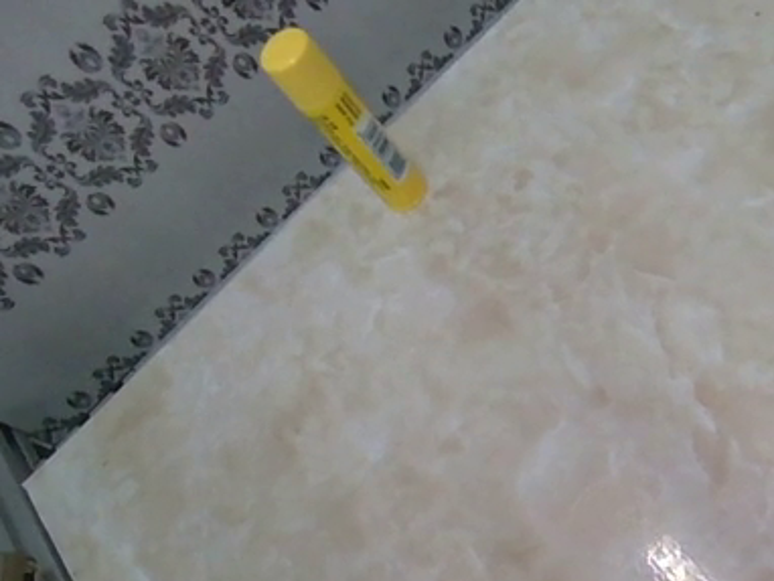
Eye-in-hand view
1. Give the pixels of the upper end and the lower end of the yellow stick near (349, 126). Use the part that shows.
(272, 35) and (418, 206)
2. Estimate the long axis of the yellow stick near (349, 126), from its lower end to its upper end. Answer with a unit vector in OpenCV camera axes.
(-0.54, -0.52, -0.67)
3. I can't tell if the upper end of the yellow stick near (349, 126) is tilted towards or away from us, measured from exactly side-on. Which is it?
towards
